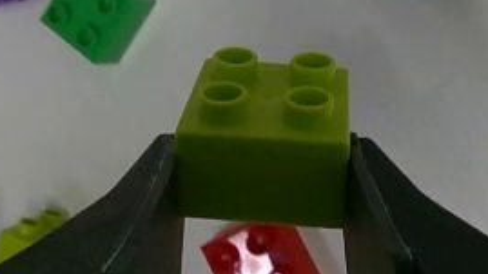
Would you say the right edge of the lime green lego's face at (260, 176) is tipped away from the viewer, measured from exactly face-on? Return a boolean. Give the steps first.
Normal (right, down, forward): (-0.13, 0.57, -0.81)
Result: False
